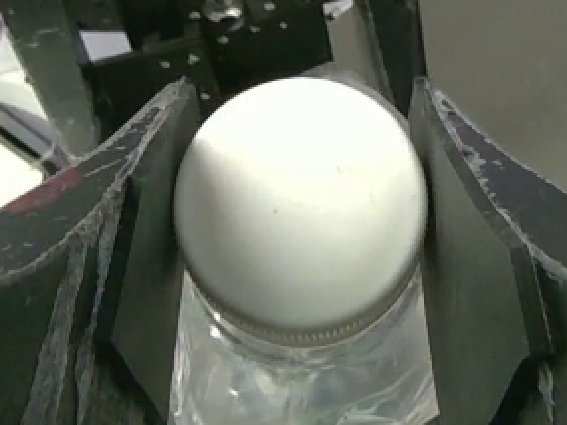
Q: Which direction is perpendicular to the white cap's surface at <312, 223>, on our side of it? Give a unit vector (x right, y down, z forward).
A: [-0.04, -0.07, -1.00]
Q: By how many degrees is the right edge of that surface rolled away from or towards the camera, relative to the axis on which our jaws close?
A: 0 degrees
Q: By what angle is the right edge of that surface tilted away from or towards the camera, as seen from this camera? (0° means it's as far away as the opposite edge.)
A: 0 degrees
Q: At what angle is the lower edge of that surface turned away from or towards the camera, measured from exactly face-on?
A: Towards by 3 degrees
